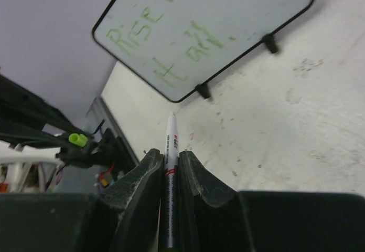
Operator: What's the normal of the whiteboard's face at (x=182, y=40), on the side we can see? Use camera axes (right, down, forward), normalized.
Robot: x=-0.11, y=0.72, z=-0.69
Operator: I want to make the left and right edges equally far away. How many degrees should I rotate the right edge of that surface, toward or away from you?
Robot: turn it away from me by 7°
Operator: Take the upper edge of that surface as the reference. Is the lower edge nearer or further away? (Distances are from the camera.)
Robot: further away
